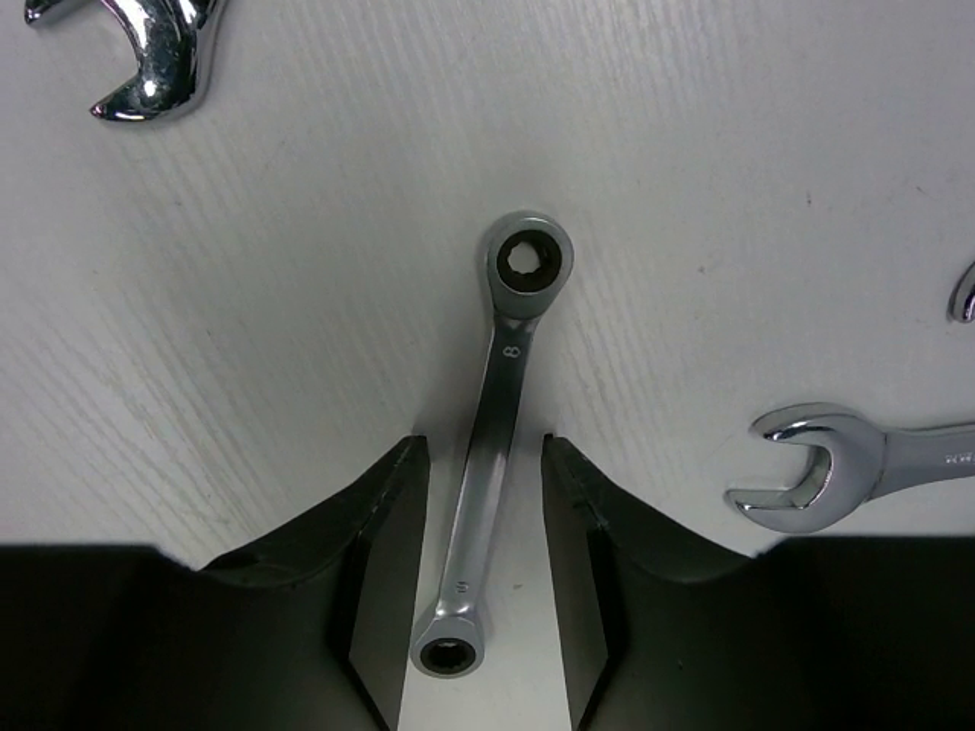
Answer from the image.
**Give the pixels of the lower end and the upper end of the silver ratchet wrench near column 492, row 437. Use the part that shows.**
column 443, row 678 and column 537, row 214

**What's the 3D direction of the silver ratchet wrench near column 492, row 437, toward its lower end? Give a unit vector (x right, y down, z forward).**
(-0.16, 0.88, 0.45)

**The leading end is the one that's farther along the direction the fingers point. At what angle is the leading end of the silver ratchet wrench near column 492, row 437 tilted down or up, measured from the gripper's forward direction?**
Up by 68 degrees.

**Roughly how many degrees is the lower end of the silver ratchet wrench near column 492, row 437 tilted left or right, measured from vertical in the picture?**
Left by 11 degrees.

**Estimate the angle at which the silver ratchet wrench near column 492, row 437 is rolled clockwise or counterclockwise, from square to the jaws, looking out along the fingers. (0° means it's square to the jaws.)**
Clockwise by 11 degrees.

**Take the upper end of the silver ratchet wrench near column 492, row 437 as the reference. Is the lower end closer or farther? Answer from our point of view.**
Farther.

